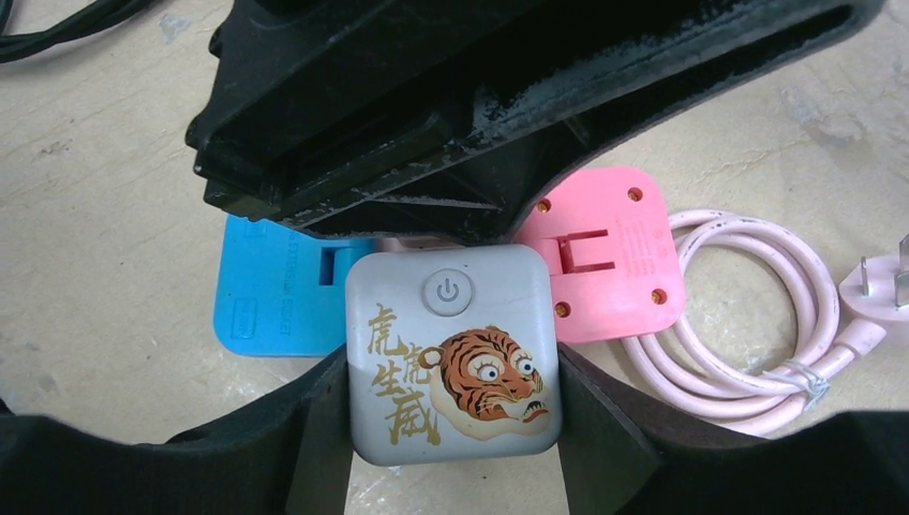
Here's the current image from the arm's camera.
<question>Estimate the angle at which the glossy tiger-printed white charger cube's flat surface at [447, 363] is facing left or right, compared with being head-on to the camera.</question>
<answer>0 degrees</answer>
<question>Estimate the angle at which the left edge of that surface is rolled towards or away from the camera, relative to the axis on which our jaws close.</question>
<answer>1 degree towards</answer>
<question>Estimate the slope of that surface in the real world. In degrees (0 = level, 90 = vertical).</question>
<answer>4 degrees</answer>
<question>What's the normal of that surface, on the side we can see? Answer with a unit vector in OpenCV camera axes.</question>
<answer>[0.01, -0.17, -0.99]</answer>
